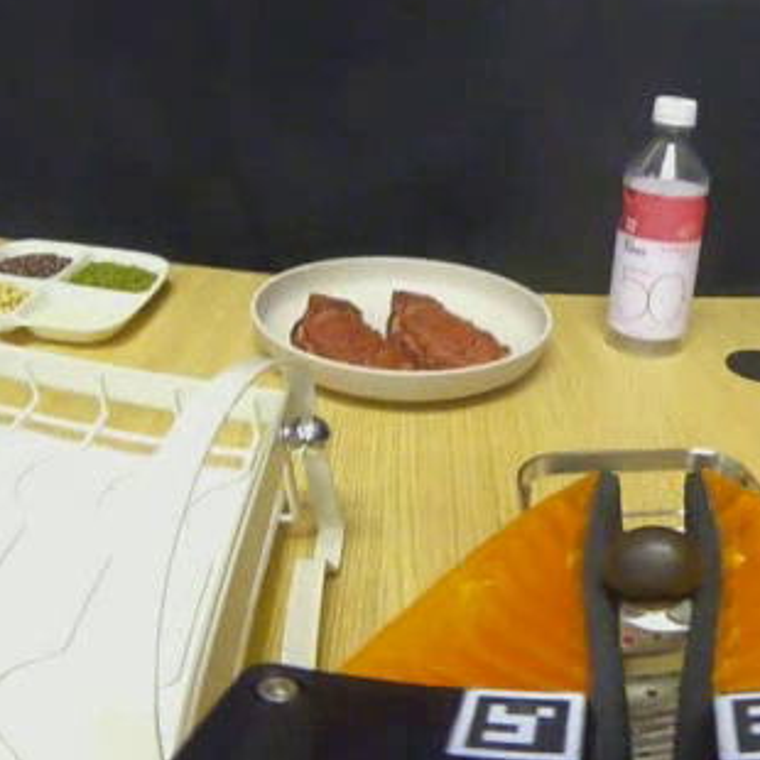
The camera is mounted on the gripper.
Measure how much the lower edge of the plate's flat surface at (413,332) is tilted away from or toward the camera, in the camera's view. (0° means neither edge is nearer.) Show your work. Normal (right, down, forward): (-0.01, -0.86, -0.51)
Result: 64 degrees toward
